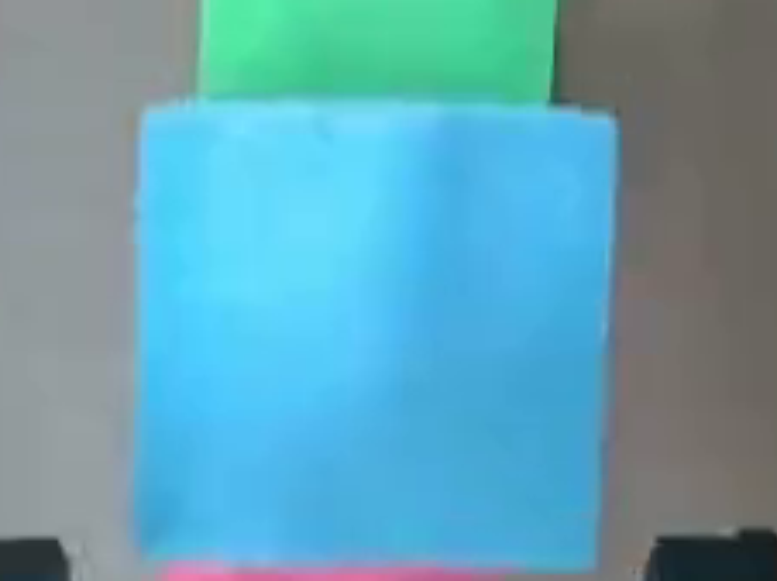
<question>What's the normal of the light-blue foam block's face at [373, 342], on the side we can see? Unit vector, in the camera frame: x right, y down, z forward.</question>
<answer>[0.00, 0.09, -1.00]</answer>
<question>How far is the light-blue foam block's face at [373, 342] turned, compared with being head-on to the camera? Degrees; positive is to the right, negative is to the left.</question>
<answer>-1</answer>
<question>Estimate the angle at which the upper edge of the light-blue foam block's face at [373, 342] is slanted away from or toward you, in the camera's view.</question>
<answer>toward by 7°</answer>
